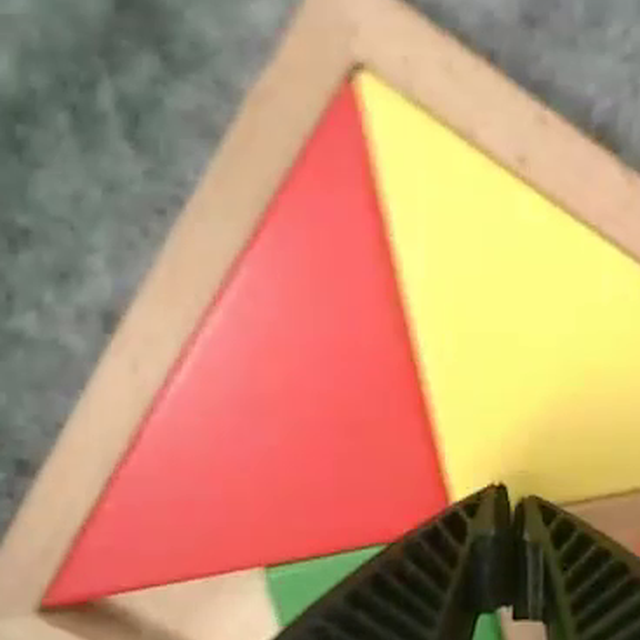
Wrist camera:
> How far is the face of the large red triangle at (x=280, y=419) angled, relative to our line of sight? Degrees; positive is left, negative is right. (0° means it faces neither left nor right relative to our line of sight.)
19
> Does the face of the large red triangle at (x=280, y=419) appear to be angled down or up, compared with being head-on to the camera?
Down
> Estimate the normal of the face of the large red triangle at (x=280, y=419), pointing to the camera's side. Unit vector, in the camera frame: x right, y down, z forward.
[-0.28, 0.19, -0.94]
